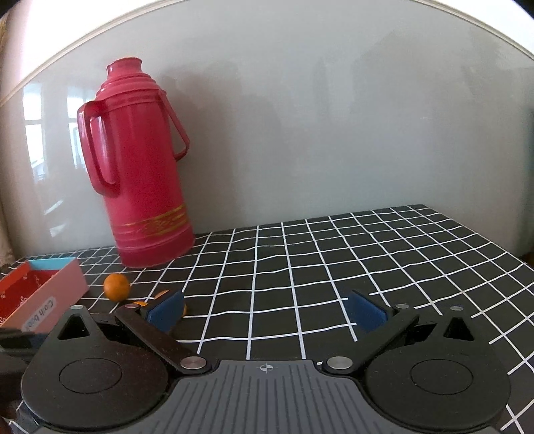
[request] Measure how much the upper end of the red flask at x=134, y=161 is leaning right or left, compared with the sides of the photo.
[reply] 13 degrees left
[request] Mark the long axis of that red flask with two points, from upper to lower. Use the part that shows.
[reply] x=117, y=59 and x=164, y=262
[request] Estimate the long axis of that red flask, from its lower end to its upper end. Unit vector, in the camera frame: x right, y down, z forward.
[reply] [-0.16, -0.93, -0.32]
